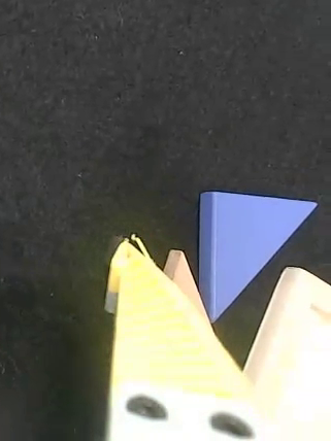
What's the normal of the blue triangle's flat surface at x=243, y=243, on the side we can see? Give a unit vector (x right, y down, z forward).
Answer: x=0.53, y=-0.02, z=-0.85
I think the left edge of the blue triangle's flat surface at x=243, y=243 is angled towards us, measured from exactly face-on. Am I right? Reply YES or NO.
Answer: YES
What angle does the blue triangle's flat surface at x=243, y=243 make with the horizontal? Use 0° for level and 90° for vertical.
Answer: 1 deg.
